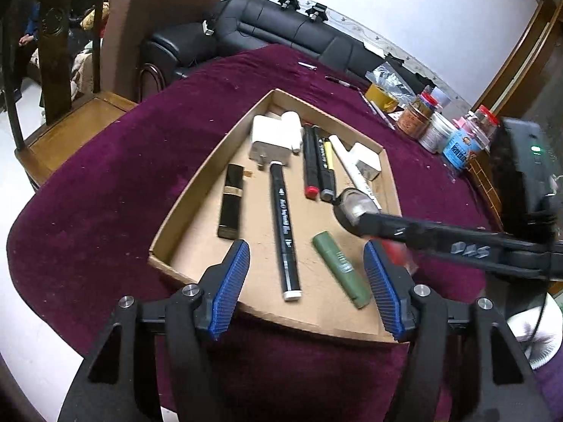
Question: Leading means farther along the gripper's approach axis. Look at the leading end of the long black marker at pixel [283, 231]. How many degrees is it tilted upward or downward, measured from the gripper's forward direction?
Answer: 36° up

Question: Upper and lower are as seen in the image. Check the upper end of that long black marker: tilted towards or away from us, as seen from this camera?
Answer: Away

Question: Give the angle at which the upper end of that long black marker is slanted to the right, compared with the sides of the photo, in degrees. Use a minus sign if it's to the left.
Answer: -7

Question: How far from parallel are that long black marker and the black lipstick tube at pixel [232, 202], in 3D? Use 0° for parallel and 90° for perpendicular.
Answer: 4°

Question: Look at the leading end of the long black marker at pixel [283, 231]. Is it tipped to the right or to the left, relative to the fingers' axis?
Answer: Left

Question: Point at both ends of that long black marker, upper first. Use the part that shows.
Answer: [275, 160] and [293, 302]

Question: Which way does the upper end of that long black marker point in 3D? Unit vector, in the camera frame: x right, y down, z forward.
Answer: (-0.10, -0.83, 0.54)

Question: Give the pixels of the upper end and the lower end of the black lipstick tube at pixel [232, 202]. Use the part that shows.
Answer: [236, 164] and [228, 239]

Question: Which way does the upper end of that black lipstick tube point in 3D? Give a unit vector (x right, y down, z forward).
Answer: (-0.05, -0.82, 0.57)

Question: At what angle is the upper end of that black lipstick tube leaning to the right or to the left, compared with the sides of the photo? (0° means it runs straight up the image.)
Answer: 6° right

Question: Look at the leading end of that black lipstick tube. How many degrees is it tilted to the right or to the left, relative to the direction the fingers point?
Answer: 7° left

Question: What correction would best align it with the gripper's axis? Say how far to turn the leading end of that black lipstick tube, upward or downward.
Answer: Turn it 34° down

